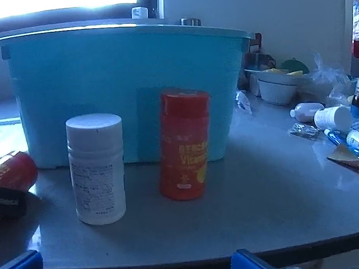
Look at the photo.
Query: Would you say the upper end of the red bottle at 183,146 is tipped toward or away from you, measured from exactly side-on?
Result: toward me
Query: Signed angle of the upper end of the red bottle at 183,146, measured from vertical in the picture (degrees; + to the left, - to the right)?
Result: -1
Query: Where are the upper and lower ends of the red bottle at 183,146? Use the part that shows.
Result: 184,90 and 182,201
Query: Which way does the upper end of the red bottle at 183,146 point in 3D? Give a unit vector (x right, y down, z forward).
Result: (0.01, -0.96, -0.28)
